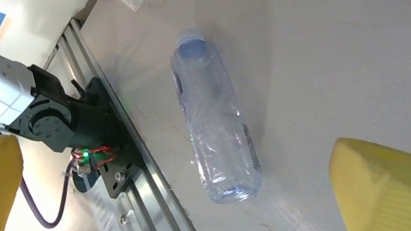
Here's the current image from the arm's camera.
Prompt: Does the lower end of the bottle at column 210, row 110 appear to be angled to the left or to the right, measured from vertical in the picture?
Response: Right.

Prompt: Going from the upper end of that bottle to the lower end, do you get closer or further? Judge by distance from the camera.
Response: Closer.

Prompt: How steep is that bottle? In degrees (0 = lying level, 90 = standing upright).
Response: 0 degrees.

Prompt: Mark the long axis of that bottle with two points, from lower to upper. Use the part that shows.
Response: column 239, row 201 and column 185, row 30

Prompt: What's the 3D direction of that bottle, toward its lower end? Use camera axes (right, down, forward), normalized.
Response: x=0.26, y=0.88, z=-0.40

